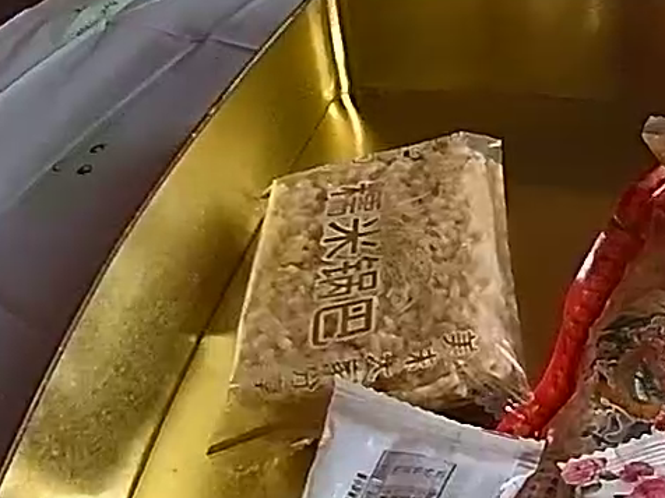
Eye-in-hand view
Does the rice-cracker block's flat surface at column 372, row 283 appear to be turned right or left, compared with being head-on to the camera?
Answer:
Left
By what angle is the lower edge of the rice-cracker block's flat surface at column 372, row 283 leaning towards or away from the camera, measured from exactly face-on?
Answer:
50° towards the camera
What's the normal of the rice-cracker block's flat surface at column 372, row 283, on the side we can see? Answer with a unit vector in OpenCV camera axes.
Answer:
[-0.30, -0.76, -0.58]
